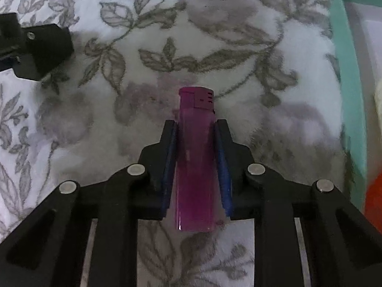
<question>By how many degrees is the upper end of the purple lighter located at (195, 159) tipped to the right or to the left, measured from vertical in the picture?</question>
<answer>to the right by 1°</answer>
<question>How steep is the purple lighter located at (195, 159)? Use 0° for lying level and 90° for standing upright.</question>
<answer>1°</answer>
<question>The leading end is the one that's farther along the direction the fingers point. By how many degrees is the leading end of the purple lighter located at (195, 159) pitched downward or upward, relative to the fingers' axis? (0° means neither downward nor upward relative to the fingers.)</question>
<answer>upward by 45°</answer>
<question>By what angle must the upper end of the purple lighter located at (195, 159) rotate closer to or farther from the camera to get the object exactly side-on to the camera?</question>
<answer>turn it closer to the camera by 7°</answer>
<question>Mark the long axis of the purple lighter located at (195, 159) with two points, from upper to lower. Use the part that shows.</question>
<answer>(196, 86) and (194, 231)</answer>
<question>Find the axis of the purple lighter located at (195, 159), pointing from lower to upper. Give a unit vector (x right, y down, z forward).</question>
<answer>[0.02, -0.98, 0.18]</answer>
